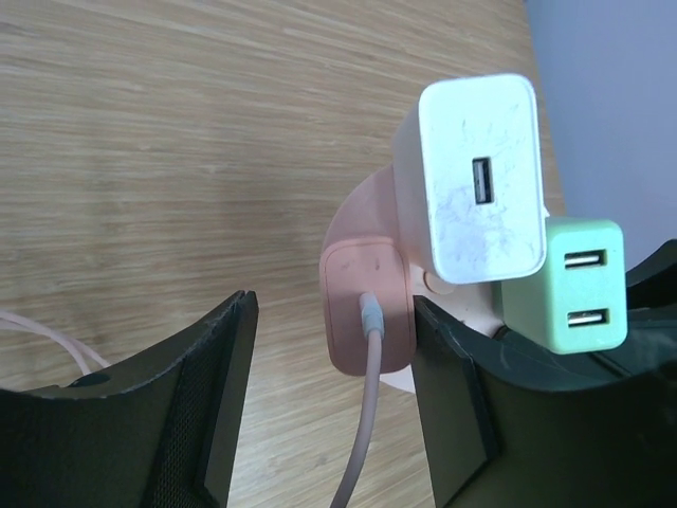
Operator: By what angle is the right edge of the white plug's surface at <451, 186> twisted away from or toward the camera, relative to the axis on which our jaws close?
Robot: Toward by 2°
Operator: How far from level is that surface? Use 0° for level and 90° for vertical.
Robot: 38°
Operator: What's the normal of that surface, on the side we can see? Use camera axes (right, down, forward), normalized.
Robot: [-0.02, 0.07, -1.00]
